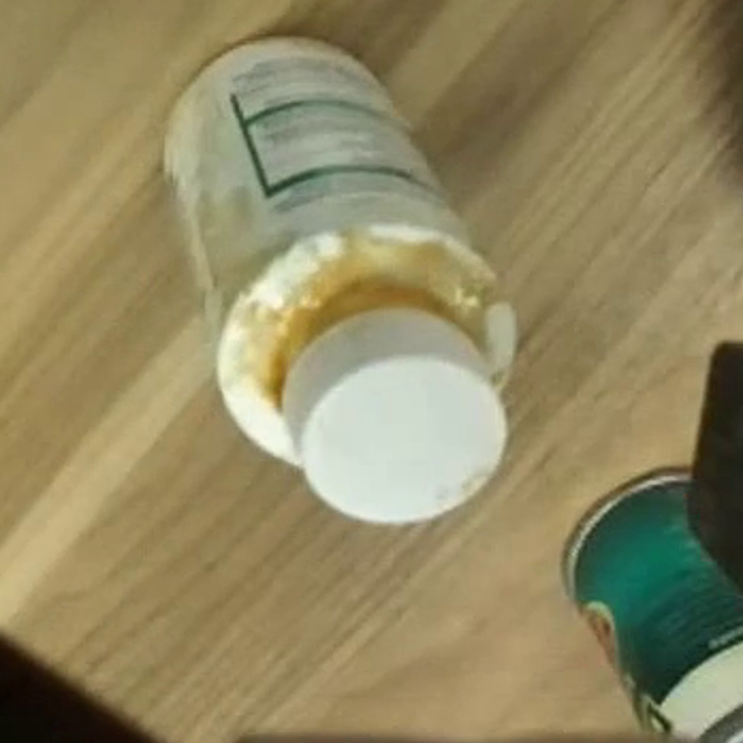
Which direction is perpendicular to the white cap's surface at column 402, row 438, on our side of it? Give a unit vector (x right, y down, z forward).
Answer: x=0.19, y=0.51, z=-0.84
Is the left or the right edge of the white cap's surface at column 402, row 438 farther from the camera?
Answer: The right edge.
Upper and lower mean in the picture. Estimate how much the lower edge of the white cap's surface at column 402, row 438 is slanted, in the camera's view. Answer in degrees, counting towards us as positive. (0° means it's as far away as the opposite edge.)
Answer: -34
